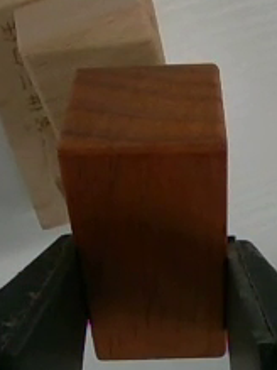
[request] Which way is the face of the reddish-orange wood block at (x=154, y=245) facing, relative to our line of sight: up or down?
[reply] Down.
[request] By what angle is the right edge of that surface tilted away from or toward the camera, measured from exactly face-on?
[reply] 3 degrees toward.
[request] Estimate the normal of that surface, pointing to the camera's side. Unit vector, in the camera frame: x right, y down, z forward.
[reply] [-0.06, 0.62, -0.78]
